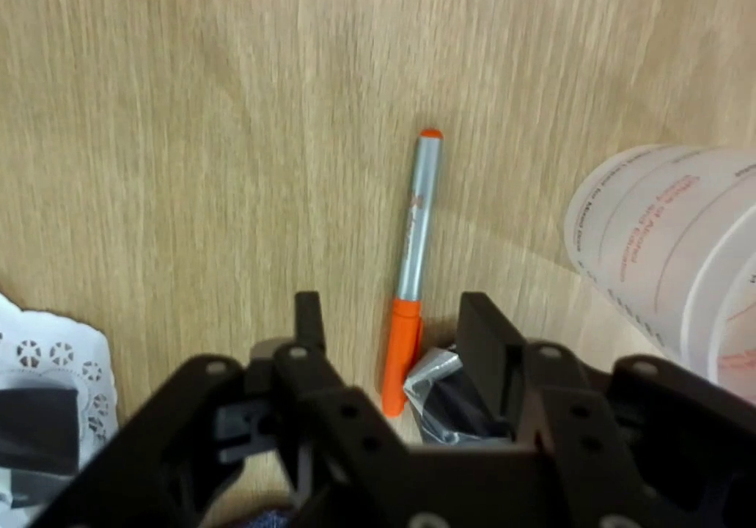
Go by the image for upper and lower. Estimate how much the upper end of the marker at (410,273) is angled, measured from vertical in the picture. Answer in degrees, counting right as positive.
8

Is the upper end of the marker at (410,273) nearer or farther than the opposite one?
nearer

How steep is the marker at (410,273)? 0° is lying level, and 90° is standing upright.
0°

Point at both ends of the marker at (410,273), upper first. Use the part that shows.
(430,129) and (391,416)

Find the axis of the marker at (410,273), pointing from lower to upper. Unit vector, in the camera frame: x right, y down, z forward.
(0.11, -0.95, -0.30)

